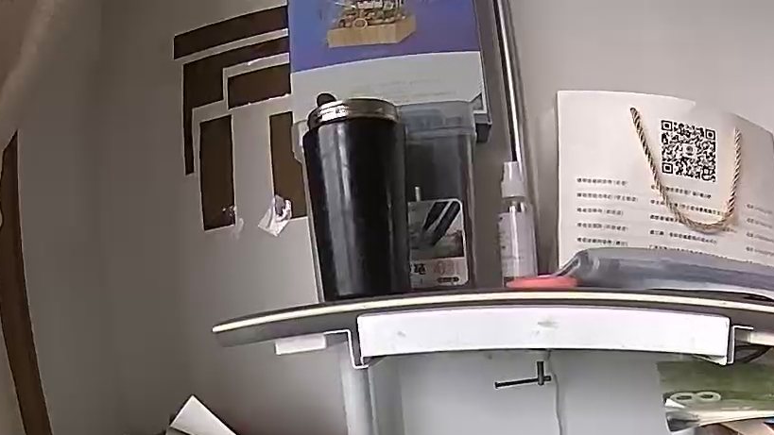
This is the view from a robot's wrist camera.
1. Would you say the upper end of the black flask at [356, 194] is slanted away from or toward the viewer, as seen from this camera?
away
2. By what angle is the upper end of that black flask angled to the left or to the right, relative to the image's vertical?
left by 2 deg
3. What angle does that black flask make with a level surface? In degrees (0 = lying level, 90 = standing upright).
87 deg
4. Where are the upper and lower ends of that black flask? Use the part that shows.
[352, 91] and [360, 299]
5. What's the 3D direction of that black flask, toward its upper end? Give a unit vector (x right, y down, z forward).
[-0.05, -0.99, 0.12]
